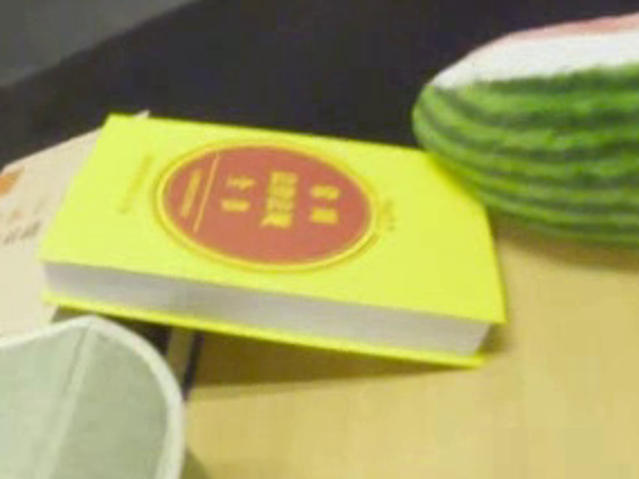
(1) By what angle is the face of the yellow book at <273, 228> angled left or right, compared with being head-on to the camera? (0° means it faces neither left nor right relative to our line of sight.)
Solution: right by 8 deg
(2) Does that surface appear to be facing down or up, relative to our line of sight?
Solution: up
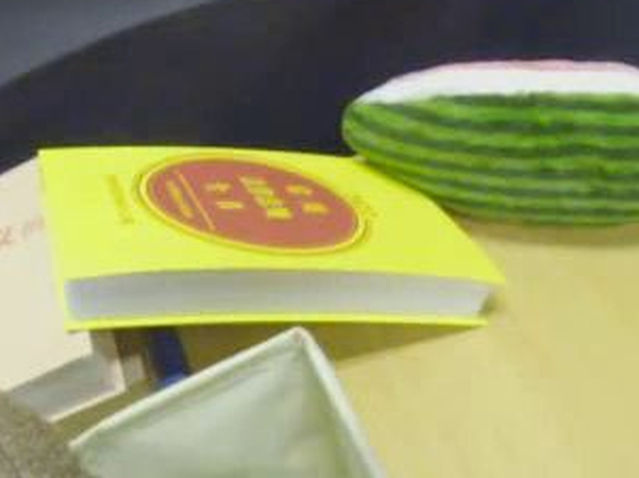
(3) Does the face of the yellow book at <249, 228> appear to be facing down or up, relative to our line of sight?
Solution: up
